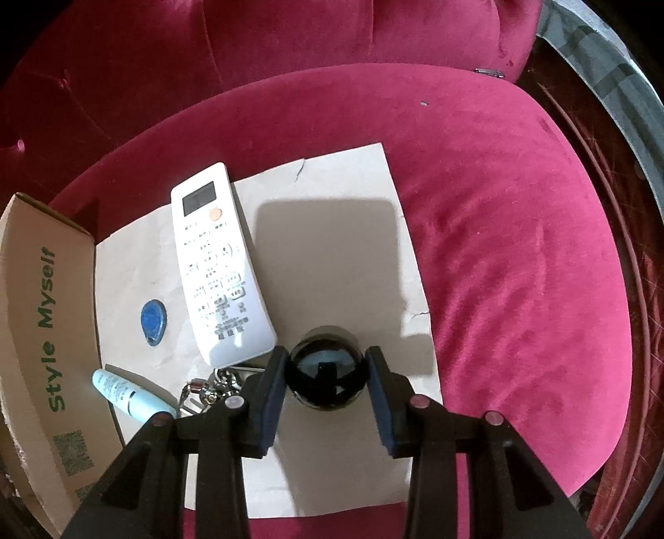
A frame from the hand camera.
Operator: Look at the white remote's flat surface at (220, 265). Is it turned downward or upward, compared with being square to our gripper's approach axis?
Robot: upward
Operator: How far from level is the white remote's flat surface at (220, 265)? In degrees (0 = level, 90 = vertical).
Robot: 3 deg
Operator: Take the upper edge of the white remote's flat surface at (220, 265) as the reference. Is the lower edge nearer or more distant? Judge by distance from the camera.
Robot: nearer
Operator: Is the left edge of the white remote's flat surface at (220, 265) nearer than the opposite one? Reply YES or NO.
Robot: NO
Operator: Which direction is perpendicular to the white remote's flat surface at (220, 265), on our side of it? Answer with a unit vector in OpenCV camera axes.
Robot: [-0.09, -0.24, -0.97]
